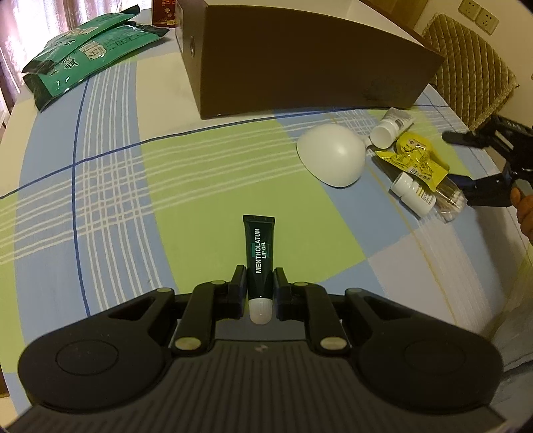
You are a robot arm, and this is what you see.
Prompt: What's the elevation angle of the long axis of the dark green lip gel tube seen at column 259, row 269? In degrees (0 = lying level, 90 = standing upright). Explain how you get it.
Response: Ends: upper column 258, row 214; lower column 260, row 324
Axis, lower to upper (right, down, forward): [-0.03, -0.91, 0.41]
Up: [0.19, -0.43, -0.88]
Result: 2 degrees

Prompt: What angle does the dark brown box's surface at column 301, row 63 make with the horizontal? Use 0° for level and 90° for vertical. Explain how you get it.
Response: Normal (right, down, forward): [0.35, 0.87, -0.34]
Up: [0.19, -0.43, -0.88]
Result: 89 degrees

